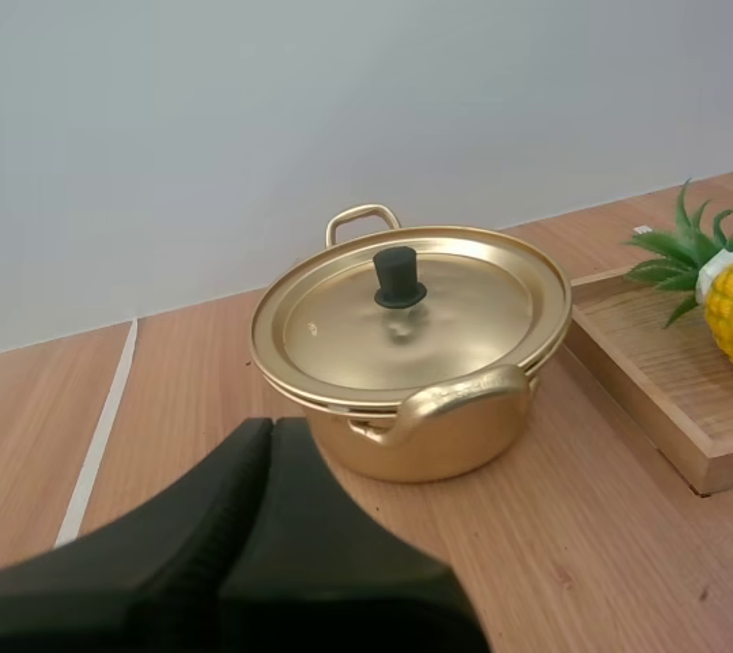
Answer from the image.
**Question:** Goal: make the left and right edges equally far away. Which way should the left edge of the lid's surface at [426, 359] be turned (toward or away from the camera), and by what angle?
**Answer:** Turn it toward the camera by 10 deg

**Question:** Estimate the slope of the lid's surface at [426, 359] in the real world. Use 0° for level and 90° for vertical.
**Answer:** 1 deg

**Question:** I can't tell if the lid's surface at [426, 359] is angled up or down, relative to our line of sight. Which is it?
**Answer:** Up

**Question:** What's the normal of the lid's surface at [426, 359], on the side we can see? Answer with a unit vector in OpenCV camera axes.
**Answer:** x=-0.17, y=-0.81, z=-0.56

